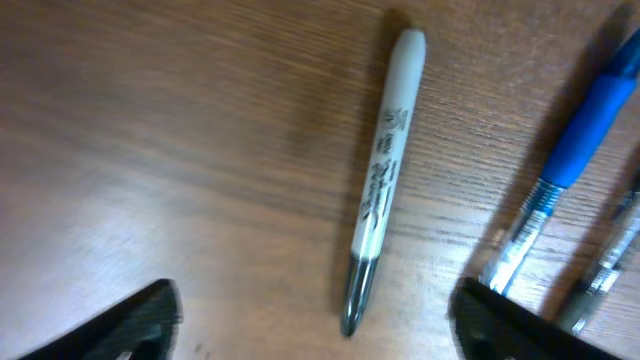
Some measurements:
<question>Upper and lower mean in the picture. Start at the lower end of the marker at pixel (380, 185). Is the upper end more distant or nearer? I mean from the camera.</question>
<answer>nearer</answer>
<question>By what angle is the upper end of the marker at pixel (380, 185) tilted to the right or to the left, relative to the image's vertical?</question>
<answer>right by 12 degrees</answer>
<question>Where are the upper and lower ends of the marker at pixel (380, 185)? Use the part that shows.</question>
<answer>(414, 29) and (346, 336)</answer>
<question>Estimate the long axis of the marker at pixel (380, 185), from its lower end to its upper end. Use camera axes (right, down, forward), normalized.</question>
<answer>(0.12, -0.90, -0.41)</answer>
